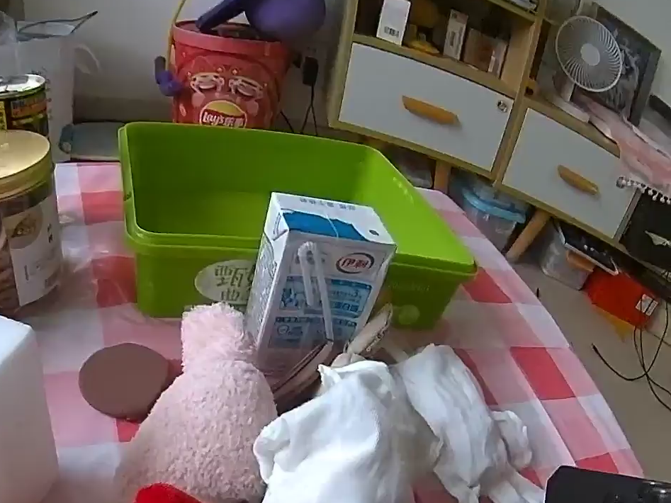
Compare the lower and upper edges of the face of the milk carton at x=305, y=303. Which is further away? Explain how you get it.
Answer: Normal (right, down, forward): (0.30, 0.55, -0.78)
Result: lower
